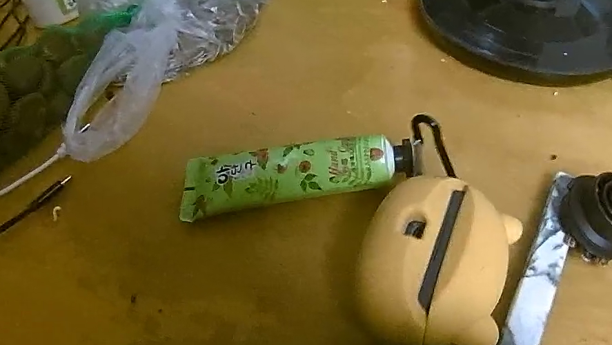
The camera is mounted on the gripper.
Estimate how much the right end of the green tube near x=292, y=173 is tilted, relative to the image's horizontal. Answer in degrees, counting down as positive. -9
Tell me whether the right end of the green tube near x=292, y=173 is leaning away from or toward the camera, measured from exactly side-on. toward
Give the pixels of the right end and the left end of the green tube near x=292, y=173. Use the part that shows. x=411, y=157 and x=174, y=193
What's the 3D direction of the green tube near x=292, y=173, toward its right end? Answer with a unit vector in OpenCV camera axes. [0.97, -0.13, -0.21]
